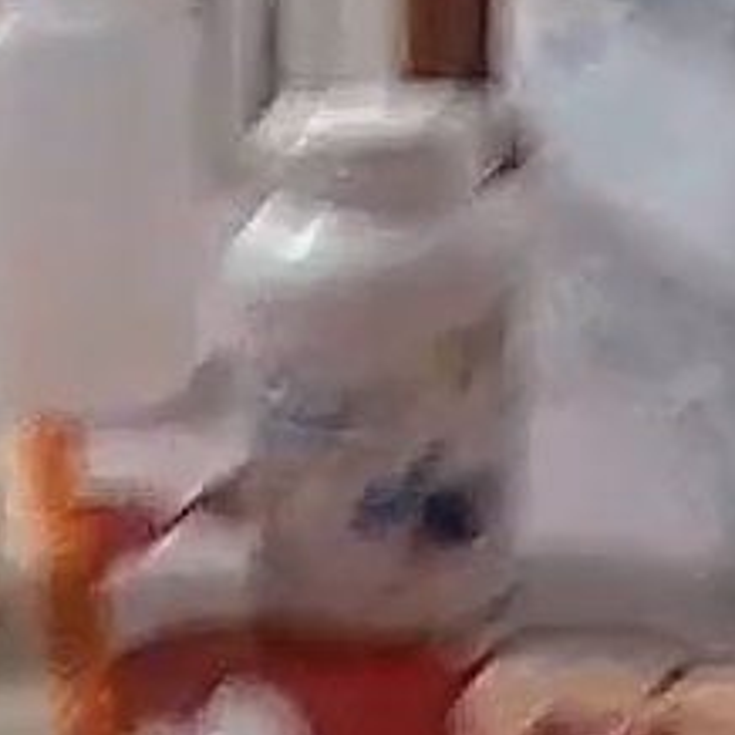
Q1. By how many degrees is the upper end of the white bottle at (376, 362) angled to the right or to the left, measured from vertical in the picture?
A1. Left by 3°

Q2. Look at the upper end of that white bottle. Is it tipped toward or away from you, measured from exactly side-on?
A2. Toward

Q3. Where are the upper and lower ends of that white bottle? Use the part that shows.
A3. (360, 88) and (392, 640)

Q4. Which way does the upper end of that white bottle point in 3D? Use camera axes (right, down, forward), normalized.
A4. x=-0.06, y=-0.97, z=-0.22

